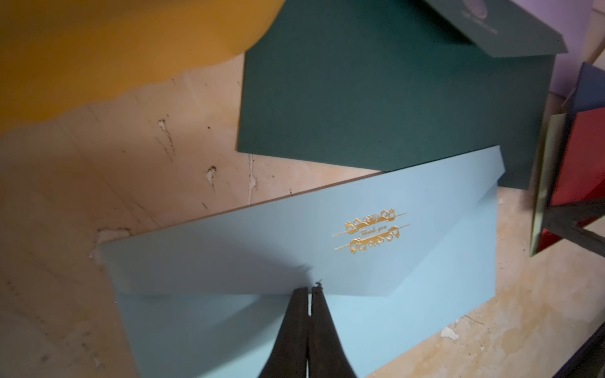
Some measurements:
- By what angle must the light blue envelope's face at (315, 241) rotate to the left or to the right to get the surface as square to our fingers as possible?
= Turn it 22° left
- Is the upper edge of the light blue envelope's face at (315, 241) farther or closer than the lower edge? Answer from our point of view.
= Closer
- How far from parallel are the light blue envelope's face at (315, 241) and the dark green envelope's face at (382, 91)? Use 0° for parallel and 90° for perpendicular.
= 1°
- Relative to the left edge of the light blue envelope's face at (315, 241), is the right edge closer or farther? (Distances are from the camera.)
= Farther
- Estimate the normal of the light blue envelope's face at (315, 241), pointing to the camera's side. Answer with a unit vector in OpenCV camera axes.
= [0.35, 0.16, -0.92]
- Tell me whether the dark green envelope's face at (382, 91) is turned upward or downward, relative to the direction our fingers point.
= Up
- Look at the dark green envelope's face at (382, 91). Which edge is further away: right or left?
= Right
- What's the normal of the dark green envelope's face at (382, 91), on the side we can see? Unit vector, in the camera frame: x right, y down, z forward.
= [0.35, 0.15, -0.92]
